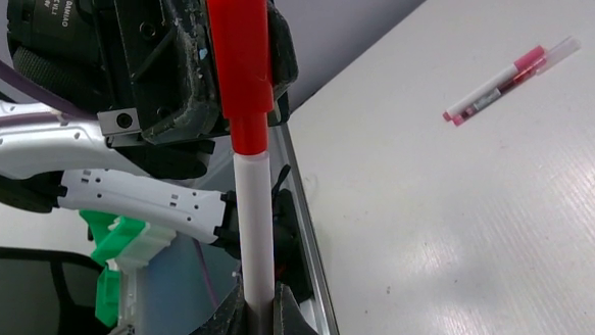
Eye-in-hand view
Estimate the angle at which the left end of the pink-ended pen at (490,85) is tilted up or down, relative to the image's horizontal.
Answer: down by 35 degrees
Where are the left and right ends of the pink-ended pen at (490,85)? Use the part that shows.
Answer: (443,117) and (543,48)
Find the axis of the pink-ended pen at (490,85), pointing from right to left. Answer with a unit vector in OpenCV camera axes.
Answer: [-0.73, 0.56, 0.39]
